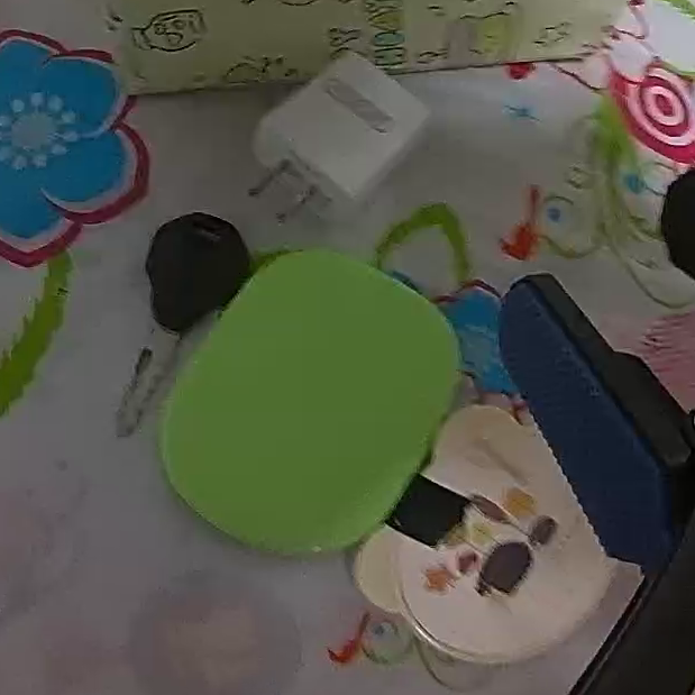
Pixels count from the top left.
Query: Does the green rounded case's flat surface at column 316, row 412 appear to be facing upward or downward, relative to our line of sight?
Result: Up.
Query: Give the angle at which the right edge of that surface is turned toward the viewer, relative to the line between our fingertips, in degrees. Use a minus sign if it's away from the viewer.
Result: 0
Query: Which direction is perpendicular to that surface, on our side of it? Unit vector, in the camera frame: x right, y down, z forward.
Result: x=0.18, y=-0.26, z=-0.95
